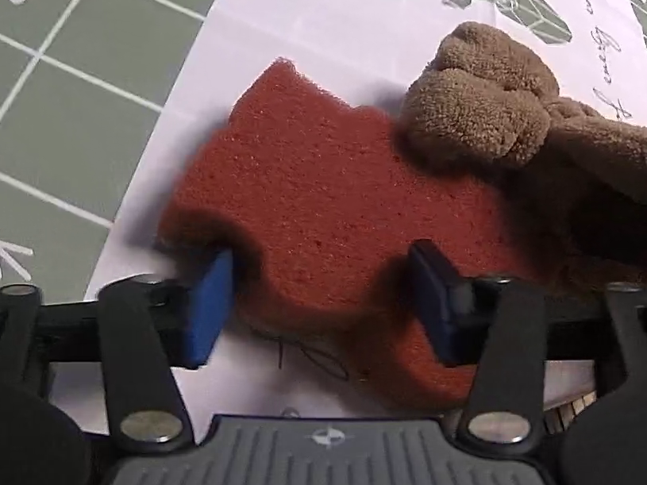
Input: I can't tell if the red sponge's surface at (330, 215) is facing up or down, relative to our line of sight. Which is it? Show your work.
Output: Normal (right, down, forward): [0.34, -0.39, -0.85]
Result: Up.
